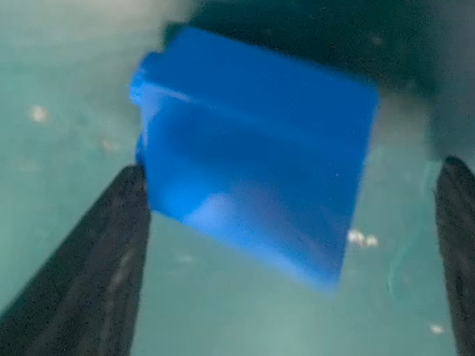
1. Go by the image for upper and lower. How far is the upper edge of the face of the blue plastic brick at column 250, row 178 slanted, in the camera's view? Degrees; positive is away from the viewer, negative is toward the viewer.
-45
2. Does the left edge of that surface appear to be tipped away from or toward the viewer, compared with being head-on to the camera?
away
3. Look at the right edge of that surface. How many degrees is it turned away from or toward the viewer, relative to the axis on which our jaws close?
11° toward
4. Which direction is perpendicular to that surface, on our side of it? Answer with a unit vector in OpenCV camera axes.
x=-0.25, y=0.69, z=-0.68
